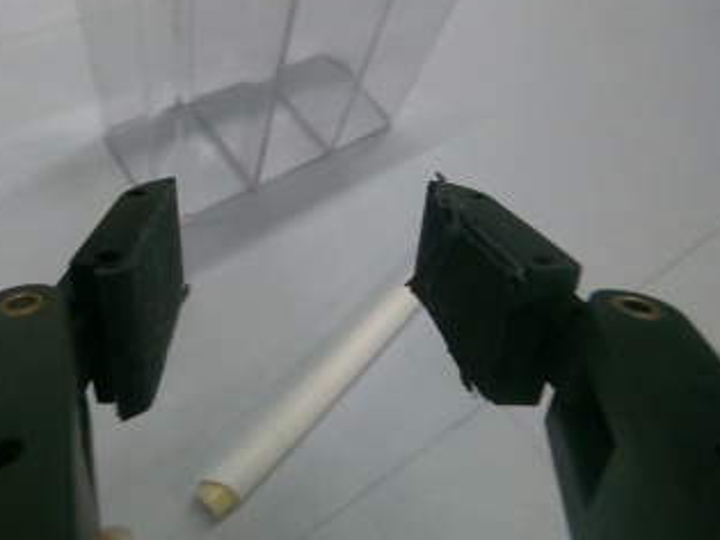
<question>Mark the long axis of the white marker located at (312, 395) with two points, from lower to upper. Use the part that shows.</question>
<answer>(208, 507) and (409, 290)</answer>
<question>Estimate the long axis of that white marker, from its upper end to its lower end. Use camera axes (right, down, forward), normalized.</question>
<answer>[-0.59, 0.59, -0.55]</answer>
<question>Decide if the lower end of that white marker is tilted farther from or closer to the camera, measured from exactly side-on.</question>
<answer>closer to the camera</answer>
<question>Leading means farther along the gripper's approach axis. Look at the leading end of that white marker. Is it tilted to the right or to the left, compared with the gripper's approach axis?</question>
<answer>to the right</answer>
